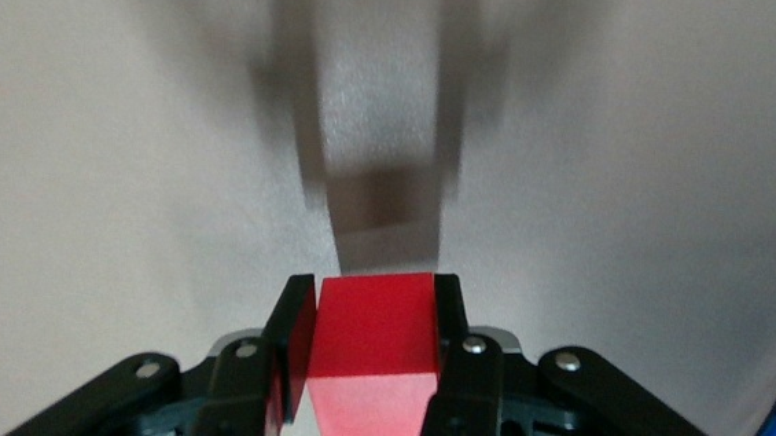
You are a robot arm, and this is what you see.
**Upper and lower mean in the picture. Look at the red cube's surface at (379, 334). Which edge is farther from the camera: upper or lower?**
upper

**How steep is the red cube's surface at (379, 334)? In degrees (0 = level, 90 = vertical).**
89 degrees

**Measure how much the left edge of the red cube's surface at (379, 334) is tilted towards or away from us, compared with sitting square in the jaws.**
away by 3 degrees

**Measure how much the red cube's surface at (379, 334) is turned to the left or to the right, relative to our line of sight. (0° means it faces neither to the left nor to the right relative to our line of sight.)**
left by 6 degrees

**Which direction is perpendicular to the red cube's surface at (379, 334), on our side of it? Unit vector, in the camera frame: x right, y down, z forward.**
[-0.08, -0.74, -0.66]

